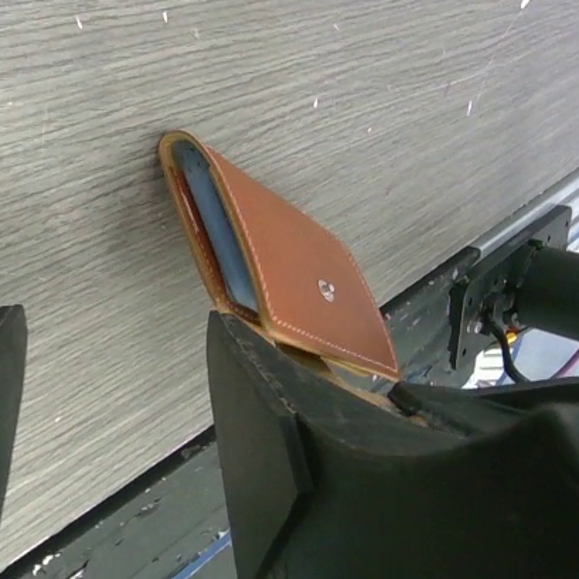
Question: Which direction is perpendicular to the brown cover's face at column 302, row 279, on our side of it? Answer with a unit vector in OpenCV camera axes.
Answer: x=0.81, y=-0.45, z=-0.39

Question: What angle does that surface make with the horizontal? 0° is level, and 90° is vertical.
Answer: 44°

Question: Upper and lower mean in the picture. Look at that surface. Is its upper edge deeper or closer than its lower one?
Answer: deeper

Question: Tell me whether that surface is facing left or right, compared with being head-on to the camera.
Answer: right

